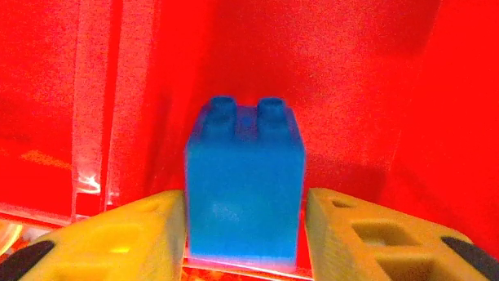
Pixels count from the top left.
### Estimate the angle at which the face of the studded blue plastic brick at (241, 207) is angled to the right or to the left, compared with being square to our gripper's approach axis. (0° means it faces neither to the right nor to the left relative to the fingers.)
left by 2 deg

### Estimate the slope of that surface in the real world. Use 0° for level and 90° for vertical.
3 deg

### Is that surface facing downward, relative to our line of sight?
yes

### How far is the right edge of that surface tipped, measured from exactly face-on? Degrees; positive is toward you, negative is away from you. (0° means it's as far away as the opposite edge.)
3

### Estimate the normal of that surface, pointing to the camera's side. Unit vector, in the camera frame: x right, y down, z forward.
(-0.02, 0.42, -0.91)

